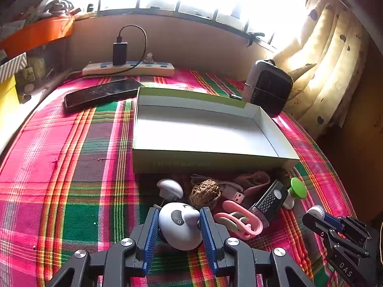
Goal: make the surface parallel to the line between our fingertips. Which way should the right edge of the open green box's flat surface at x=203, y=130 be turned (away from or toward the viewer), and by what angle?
turn it toward the viewer by 10°
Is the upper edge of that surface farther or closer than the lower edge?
farther
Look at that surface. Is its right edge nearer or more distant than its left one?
more distant
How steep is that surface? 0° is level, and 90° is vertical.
2°
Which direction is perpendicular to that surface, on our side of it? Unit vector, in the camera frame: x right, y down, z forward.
x=0.25, y=-0.72, z=-0.65
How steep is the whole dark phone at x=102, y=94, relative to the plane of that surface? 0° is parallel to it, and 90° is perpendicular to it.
1°
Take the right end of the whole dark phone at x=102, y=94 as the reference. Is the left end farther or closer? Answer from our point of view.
closer
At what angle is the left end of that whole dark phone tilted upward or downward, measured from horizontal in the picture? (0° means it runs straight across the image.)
downward by 14°
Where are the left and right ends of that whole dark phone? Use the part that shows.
x=63, y=106 and x=143, y=86
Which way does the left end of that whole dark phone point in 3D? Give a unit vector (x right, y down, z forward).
x=-0.73, y=0.28, z=-0.63
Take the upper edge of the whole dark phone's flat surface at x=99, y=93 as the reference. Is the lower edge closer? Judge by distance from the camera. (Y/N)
Y
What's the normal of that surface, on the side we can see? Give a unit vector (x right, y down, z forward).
x=0.24, y=-0.74, z=-0.63
